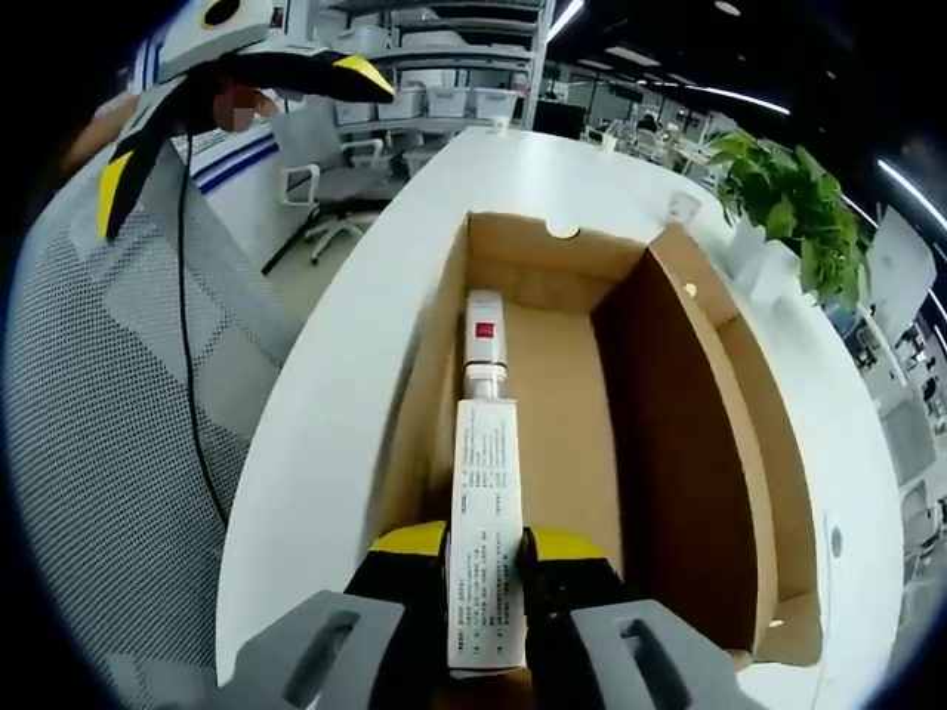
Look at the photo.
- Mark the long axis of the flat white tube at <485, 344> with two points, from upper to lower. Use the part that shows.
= <486, 290> and <484, 398>
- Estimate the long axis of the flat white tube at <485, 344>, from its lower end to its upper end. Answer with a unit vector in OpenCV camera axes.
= [0.03, -0.79, 0.62]
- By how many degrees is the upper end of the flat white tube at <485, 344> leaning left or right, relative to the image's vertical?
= right by 1°
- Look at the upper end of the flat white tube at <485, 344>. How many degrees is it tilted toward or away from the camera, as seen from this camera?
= away by 42°
